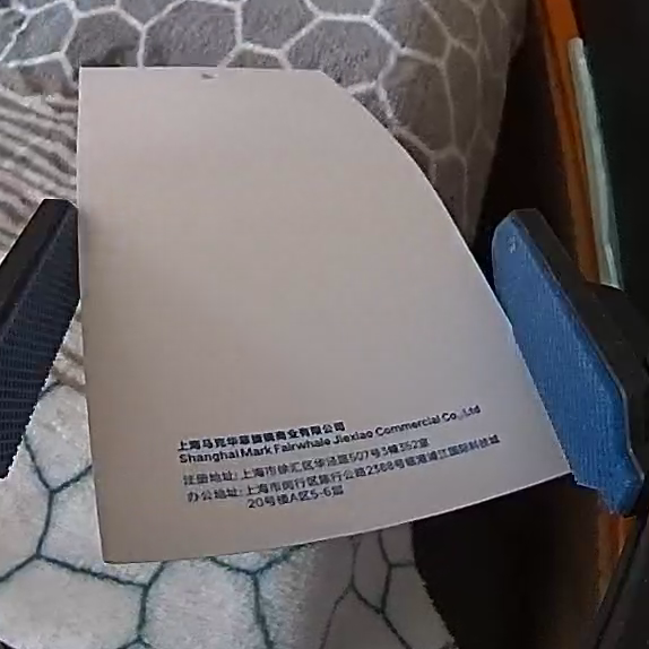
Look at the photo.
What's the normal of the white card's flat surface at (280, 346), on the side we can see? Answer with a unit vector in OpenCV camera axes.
(0.14, -0.47, -0.87)
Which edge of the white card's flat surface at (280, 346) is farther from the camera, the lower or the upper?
upper
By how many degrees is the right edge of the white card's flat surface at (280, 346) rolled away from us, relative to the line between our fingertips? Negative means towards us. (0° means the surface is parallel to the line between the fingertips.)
6
